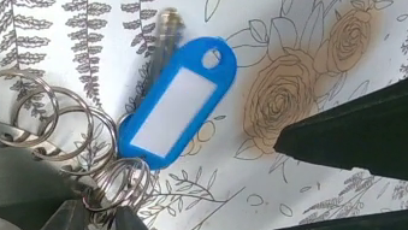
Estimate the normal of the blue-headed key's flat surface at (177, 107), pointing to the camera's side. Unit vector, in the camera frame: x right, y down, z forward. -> x=0.61, y=0.35, z=-0.71
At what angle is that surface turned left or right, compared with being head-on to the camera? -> right by 37 degrees
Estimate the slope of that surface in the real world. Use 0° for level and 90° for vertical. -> 3 degrees
